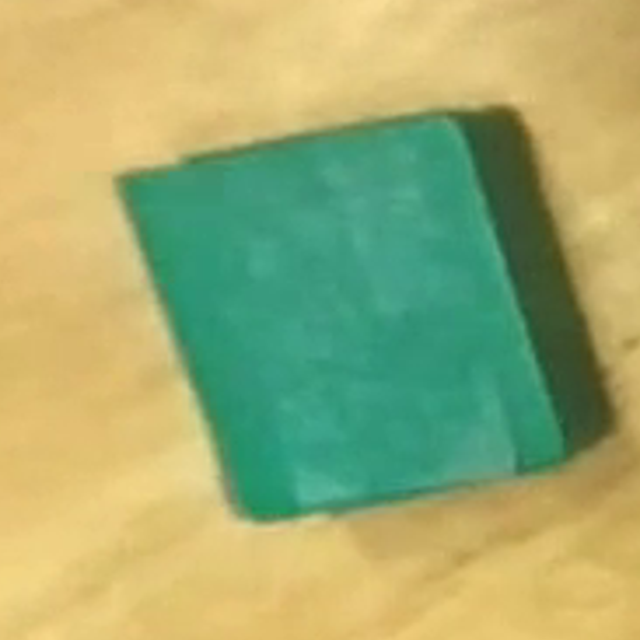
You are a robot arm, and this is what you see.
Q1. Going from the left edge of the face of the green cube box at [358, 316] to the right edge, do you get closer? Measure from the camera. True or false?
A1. True.

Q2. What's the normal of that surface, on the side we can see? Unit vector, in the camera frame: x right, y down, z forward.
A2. (-0.27, 0.12, -0.96)

